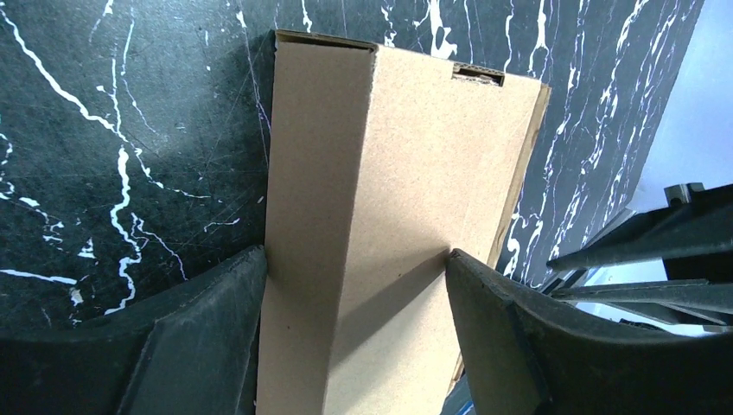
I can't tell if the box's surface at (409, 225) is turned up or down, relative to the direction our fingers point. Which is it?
up

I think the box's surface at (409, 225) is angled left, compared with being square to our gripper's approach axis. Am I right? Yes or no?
no

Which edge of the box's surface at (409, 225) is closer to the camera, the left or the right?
left

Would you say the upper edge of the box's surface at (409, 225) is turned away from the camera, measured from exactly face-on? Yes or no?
no

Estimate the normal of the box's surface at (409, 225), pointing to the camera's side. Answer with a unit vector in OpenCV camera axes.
(0.65, 0.35, -0.67)

